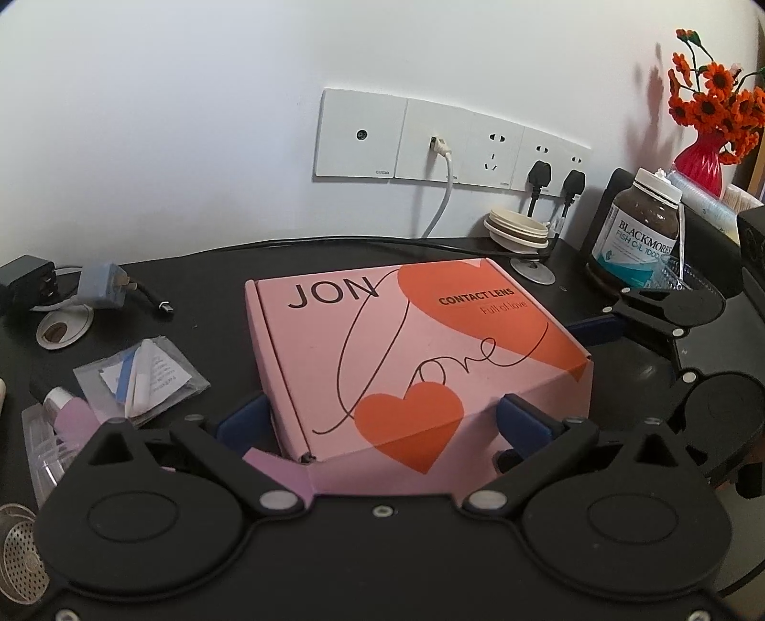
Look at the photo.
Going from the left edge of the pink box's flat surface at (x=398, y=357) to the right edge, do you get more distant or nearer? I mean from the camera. more distant
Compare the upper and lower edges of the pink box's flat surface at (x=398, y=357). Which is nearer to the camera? lower
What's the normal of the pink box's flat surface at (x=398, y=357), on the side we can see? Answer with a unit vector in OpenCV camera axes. x=0.16, y=-0.77, z=-0.61
